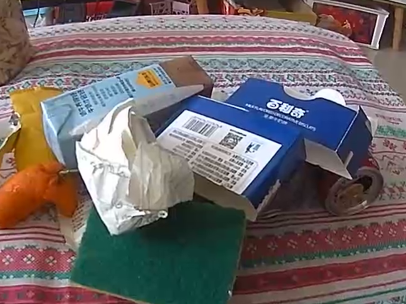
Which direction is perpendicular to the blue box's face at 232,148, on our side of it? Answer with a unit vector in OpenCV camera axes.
x=-0.28, y=-0.69, z=-0.67

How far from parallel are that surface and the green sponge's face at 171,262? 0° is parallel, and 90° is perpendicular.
20°

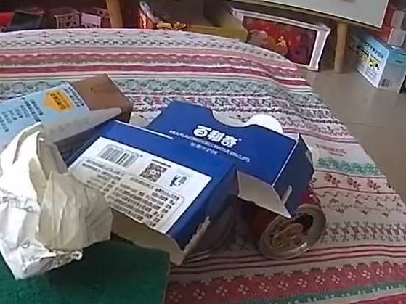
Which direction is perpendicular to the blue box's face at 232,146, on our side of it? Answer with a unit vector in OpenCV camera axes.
x=0.04, y=-0.77, z=-0.64

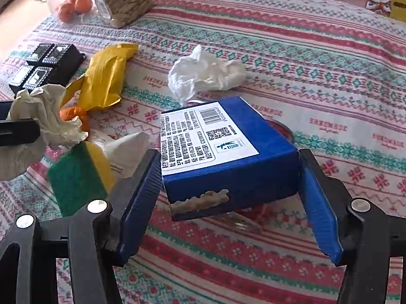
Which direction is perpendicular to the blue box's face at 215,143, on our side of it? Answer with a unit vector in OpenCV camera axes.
x=-0.18, y=-0.86, z=-0.47

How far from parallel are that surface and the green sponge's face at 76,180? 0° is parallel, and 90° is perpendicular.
48°

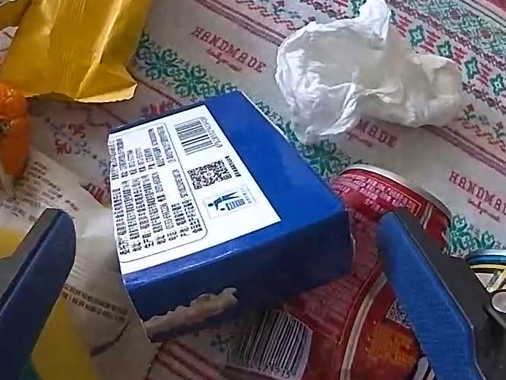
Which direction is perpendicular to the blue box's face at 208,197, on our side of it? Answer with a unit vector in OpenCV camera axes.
x=-0.18, y=-0.78, z=-0.59

